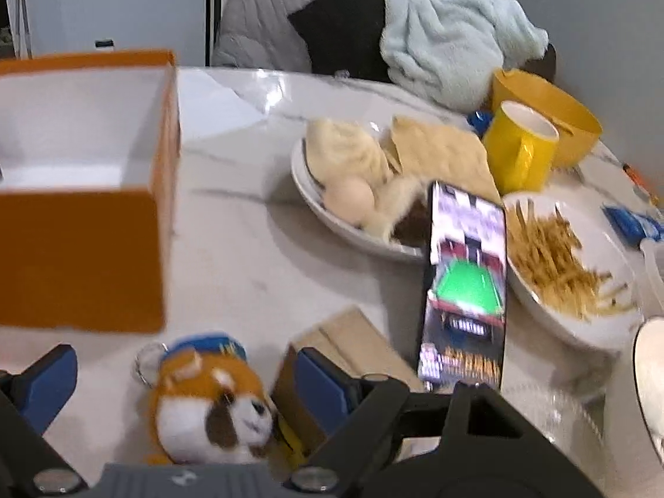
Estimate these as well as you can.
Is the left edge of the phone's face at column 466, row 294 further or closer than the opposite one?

closer

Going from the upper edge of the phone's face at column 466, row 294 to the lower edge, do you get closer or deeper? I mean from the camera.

closer

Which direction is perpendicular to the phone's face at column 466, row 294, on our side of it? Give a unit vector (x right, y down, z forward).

x=0.30, y=-0.39, z=-0.87

